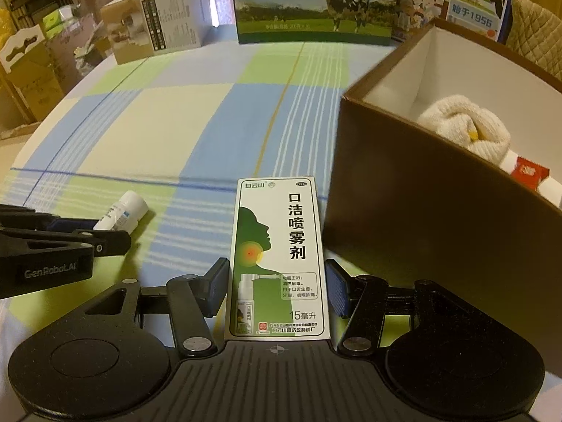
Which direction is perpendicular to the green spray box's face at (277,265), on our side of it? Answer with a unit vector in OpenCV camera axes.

x=-0.09, y=-0.55, z=-0.83

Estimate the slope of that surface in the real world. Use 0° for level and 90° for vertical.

4 deg

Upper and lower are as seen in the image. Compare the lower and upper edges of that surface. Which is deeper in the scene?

Upper

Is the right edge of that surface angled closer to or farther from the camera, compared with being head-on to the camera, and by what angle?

6 deg closer

